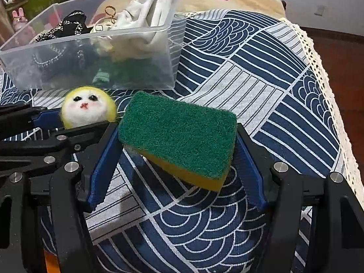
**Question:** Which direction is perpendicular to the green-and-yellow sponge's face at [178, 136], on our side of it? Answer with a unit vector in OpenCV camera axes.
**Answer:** (-0.17, -0.31, -0.94)

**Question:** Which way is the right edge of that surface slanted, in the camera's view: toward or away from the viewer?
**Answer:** toward

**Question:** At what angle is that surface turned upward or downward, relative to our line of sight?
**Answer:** 18 degrees up

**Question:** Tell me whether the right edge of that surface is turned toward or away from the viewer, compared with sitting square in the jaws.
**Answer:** toward

